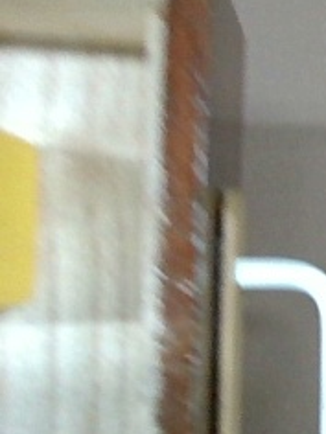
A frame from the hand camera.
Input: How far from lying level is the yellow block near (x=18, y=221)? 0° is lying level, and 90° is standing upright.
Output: 2°
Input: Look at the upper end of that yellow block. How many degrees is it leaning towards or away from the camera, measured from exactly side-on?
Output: 1° away from the camera
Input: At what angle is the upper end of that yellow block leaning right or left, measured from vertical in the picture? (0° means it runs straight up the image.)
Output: 2° right
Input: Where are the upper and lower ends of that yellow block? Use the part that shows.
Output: (x=20, y=134) and (x=15, y=307)
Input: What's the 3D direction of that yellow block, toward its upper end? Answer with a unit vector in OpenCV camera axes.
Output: x=0.03, y=-1.00, z=0.03
